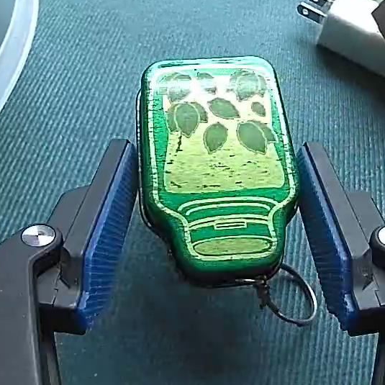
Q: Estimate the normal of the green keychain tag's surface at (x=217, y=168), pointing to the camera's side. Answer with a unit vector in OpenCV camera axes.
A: x=0.02, y=-0.32, z=-0.95
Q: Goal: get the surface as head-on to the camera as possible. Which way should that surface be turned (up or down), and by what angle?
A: Turn it 22° down.
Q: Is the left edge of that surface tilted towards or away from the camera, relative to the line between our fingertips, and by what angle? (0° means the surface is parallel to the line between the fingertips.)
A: 2° towards the camera.
